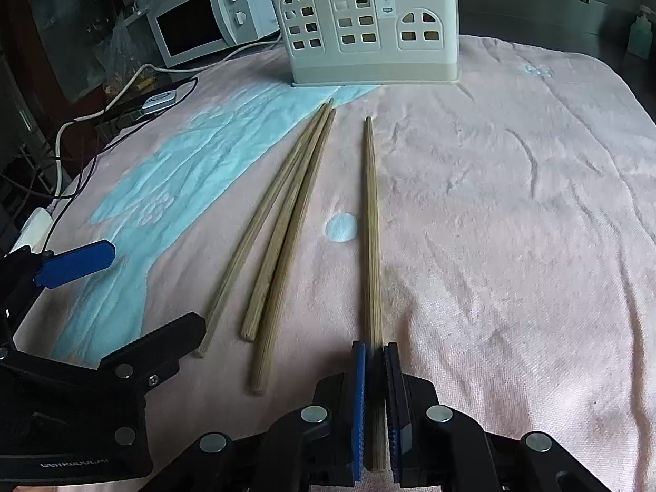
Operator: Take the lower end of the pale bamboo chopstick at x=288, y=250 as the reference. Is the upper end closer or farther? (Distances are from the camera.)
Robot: farther
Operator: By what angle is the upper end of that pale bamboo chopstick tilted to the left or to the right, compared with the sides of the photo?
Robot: right by 15 degrees
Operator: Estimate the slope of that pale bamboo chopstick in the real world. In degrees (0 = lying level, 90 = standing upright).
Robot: 0 degrees
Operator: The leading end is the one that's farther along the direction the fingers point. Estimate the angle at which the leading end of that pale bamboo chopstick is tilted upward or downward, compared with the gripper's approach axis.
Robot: up by 39 degrees
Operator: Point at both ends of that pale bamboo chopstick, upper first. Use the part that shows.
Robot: x=333, y=109 and x=255, y=393
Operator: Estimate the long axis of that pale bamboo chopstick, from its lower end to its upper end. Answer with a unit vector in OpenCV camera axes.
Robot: x=0.14, y=-0.76, z=0.63
